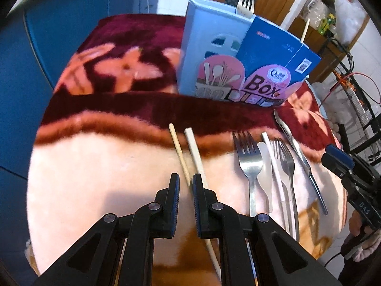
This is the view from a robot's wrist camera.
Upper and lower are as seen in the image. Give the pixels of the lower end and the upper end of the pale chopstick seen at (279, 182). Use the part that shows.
(287, 233) and (264, 132)
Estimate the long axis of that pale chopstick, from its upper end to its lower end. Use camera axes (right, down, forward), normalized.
(0.19, 0.93, -0.32)
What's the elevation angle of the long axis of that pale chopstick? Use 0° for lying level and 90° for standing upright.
2 degrees.
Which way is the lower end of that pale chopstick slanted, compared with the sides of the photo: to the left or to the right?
Right.
